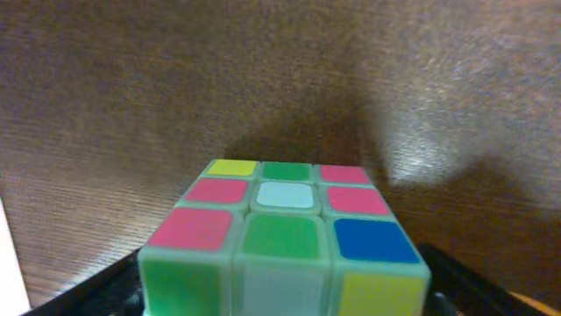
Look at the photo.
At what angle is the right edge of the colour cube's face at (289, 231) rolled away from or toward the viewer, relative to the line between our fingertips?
Away by 2°.
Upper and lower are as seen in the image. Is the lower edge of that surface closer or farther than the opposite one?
Closer.
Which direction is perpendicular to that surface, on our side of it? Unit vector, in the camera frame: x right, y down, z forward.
[0.05, -0.93, -0.36]
